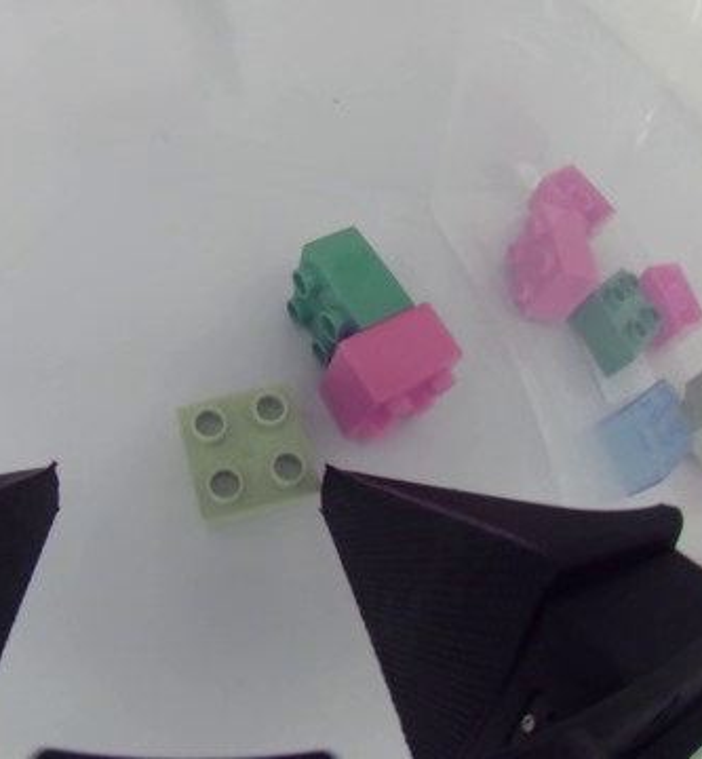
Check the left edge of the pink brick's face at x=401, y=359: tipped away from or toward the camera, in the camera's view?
Toward
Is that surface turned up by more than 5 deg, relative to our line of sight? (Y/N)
Y
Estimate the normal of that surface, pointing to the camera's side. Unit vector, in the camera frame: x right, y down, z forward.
(0.22, -0.37, -0.90)
